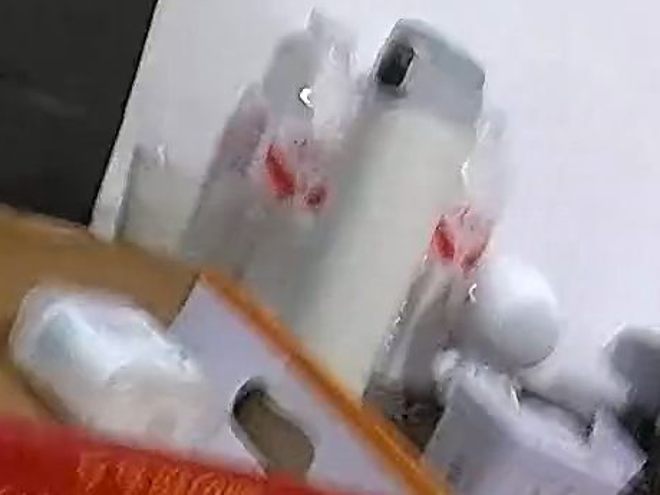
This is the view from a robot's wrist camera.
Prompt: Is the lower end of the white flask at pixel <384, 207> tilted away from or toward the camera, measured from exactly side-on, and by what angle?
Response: 5 deg away.

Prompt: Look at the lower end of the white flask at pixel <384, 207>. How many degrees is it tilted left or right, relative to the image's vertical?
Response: 20 deg left.

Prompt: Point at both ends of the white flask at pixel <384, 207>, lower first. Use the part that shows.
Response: <316, 379> and <443, 33>

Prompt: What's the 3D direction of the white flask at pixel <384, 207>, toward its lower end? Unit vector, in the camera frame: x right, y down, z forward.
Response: (-0.38, 0.92, 0.15)

